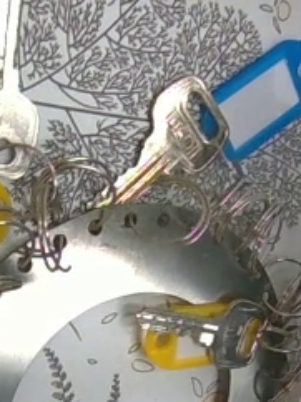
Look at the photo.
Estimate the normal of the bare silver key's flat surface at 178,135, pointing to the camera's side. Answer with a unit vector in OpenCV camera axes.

x=0.56, y=0.18, z=-0.81

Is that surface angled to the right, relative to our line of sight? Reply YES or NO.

YES

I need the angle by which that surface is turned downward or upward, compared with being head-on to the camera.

8 deg down

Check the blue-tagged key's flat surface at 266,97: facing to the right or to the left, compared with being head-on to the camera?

right

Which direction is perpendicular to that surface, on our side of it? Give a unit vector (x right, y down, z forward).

x=0.52, y=0.17, z=-0.84

